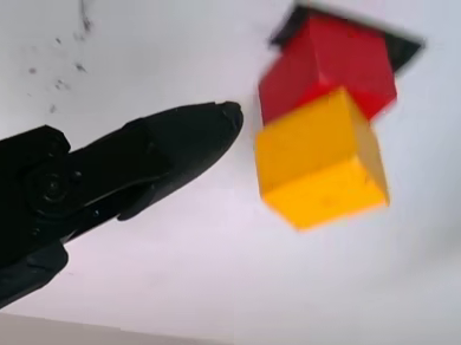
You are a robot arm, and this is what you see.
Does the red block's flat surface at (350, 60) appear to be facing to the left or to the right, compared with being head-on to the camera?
right
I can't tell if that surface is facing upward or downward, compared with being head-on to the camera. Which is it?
up
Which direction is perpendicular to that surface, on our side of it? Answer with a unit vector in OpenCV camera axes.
[0.49, -0.54, -0.69]
